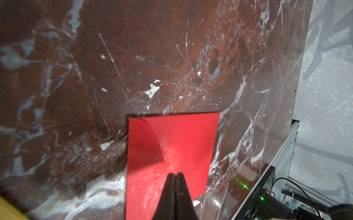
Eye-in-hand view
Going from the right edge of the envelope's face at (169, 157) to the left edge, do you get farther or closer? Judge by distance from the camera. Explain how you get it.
Normal (right, down, forward): x=0.57, y=0.22, z=-0.79
Result: Closer.
